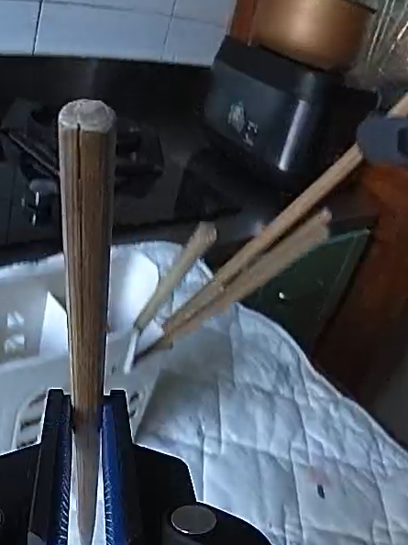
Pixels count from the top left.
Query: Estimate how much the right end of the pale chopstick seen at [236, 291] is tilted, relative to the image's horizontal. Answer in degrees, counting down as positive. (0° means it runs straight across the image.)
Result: -36
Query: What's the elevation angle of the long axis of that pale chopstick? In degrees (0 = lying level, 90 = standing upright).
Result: 60 degrees
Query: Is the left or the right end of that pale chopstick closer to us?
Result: right
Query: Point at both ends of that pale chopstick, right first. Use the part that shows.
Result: [334, 218] and [135, 361]
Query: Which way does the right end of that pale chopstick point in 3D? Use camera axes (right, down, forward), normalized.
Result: (0.72, -0.54, -0.44)
